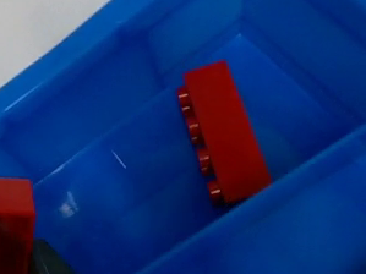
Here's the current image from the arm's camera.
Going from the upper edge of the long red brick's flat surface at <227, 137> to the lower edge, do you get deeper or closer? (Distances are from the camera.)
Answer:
Closer.
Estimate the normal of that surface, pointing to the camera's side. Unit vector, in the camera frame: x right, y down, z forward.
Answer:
[-0.02, -0.33, -0.95]
